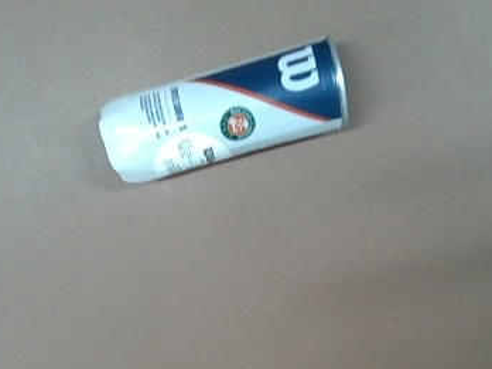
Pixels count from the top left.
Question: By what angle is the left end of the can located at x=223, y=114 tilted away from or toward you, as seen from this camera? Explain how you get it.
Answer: Ends: left x=106, y=150; right x=343, y=78
Axis, right to left (right, down, forward): x=-0.96, y=0.27, z=0.06
Result: Away by 4 degrees

